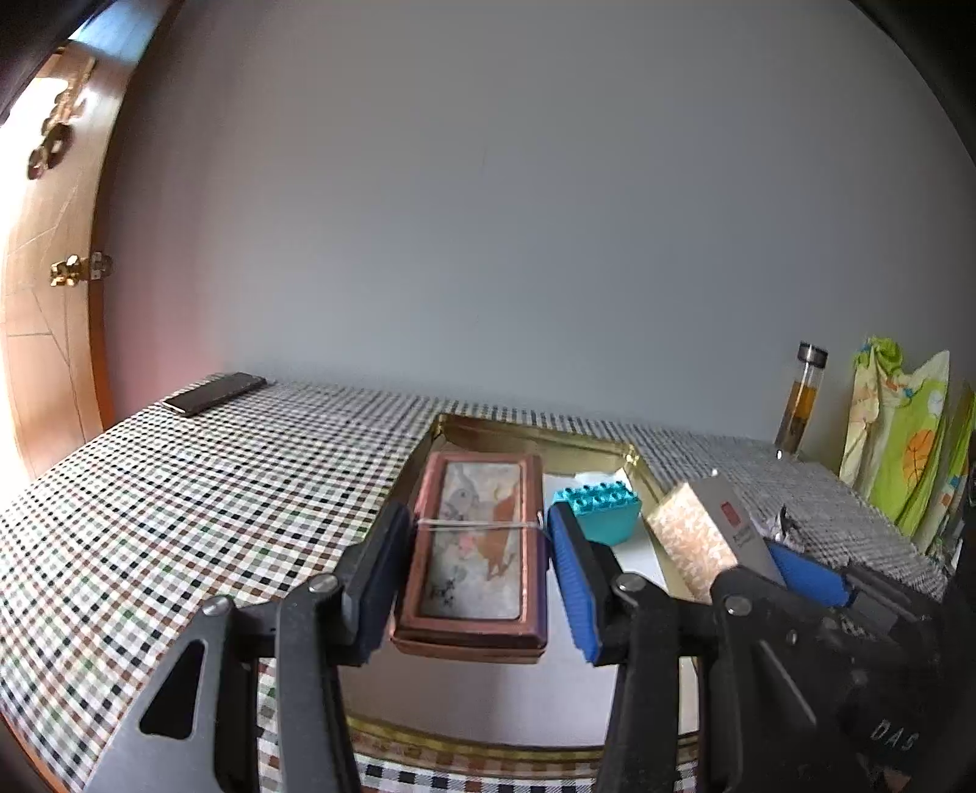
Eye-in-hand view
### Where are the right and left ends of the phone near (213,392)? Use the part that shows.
(264,374) and (163,412)

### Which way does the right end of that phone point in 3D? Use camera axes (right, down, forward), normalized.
[0.29, -0.27, 0.92]

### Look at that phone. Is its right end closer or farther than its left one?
Farther

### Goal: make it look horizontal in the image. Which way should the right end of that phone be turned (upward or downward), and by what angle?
Turn it downward by 20 deg

